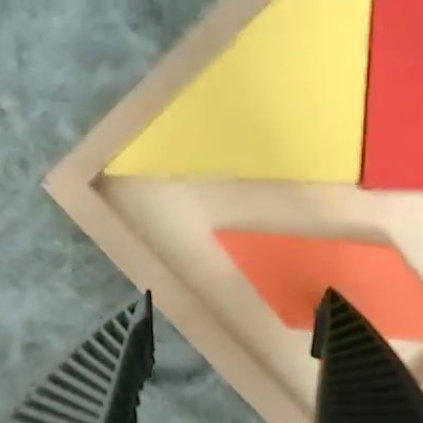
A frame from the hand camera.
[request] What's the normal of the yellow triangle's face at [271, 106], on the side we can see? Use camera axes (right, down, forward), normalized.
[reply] [-0.01, 0.10, -1.00]
